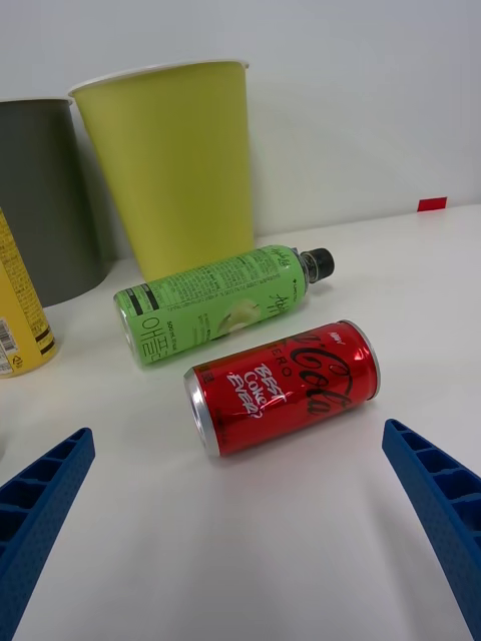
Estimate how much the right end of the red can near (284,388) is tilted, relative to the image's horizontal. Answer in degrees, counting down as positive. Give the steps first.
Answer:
Ends: right (375,355); left (195,420)
Result: -20
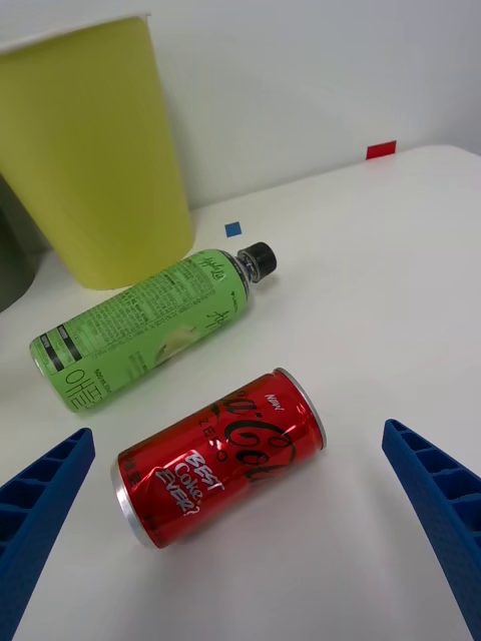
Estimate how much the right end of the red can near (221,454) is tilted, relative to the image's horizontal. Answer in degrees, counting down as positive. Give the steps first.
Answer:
Ends: right (308,399); left (125,515)
Result: -32
